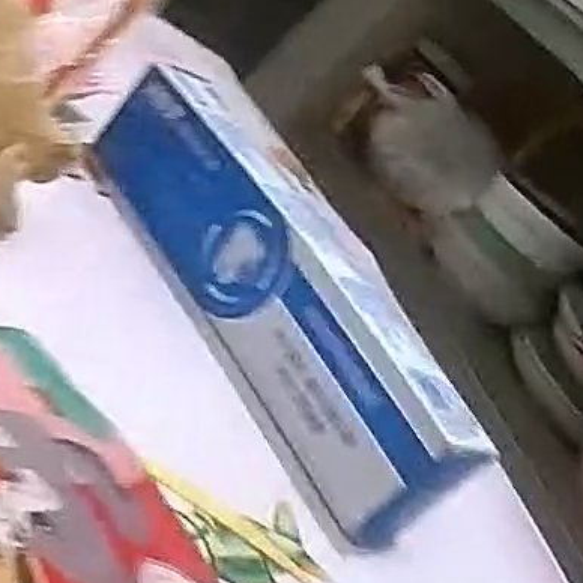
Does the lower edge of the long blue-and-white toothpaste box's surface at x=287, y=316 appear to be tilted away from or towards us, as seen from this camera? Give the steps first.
Normal (right, down, forward): [-0.60, -0.17, -0.78]
Result: Towards us.
